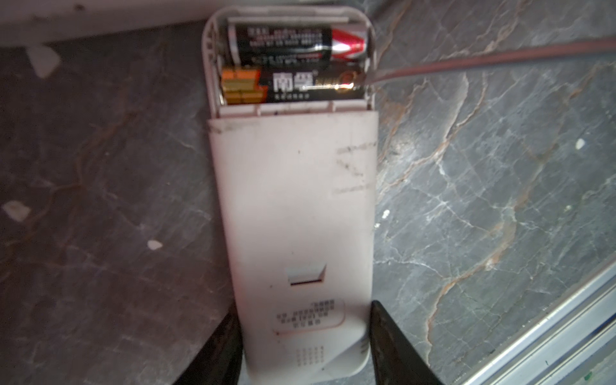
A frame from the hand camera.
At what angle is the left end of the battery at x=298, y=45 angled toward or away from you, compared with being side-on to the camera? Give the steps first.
Ends: left x=229, y=49; right x=368, y=42
Axis, right to left (right, down, forward): [-0.99, 0.11, -0.11]
Result: 7° toward
